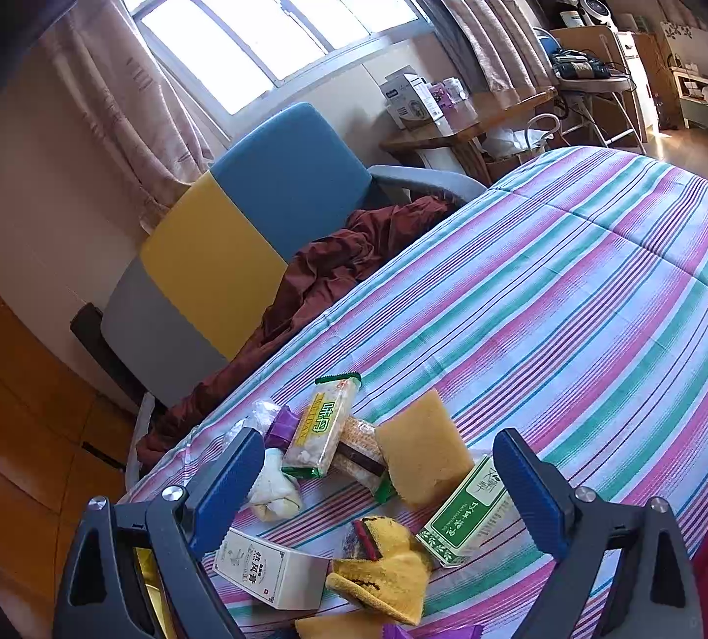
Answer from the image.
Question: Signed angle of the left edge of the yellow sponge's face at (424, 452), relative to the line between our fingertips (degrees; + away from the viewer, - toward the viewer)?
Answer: 14

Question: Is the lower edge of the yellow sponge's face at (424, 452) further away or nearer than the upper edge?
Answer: nearer

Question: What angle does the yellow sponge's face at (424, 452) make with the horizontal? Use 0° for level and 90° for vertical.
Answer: 19 degrees

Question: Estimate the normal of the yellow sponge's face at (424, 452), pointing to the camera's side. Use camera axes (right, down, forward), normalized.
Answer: x=-0.30, y=-0.61, z=-0.74

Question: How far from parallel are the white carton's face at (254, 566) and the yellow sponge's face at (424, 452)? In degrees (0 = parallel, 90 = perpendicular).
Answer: 19 degrees

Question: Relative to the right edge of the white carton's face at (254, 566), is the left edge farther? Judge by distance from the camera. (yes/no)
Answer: yes

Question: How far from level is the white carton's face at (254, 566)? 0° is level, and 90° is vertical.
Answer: 1 degree

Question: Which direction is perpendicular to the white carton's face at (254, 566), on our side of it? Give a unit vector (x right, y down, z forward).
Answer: x=-0.55, y=-0.64, z=-0.53

